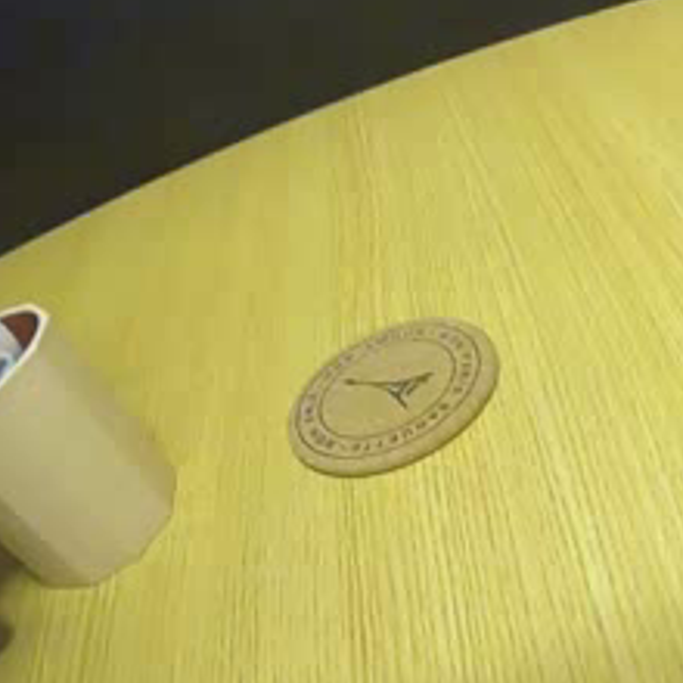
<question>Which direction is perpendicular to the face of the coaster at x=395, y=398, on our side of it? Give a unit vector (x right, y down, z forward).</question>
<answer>[-0.45, -0.72, -0.52]</answer>
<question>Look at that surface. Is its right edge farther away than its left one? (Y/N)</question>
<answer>N</answer>
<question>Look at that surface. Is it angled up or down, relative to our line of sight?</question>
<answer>up</answer>
